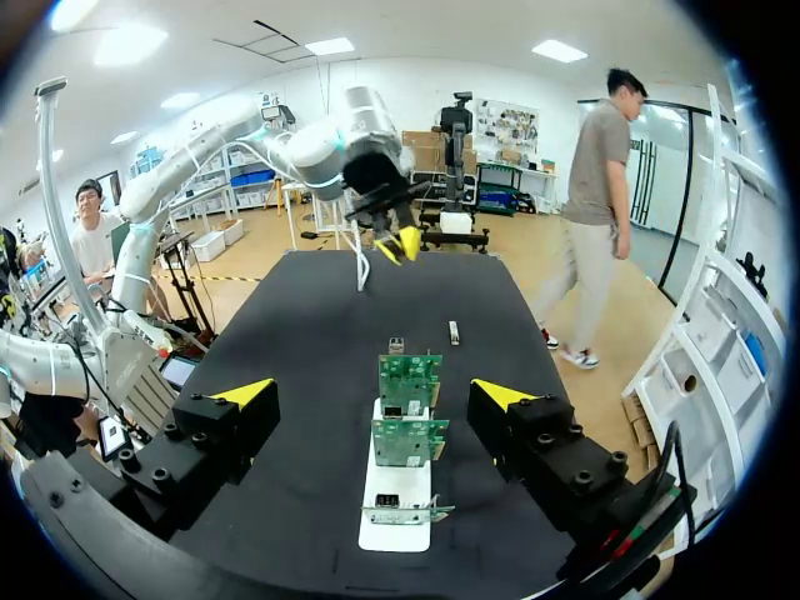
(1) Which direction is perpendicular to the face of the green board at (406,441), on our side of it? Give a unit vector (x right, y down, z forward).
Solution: [0.00, 0.56, -0.83]
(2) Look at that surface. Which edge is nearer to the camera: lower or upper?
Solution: upper
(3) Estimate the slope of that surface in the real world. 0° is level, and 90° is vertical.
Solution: 89°
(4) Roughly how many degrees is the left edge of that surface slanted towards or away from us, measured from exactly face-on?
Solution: towards by 1°
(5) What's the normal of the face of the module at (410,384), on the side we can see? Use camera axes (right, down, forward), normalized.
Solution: [-0.02, 0.57, -0.82]
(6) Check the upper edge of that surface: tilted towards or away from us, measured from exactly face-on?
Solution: towards
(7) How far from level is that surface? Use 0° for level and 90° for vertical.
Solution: 90°
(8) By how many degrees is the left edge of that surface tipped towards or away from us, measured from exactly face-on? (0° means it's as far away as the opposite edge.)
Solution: 0°
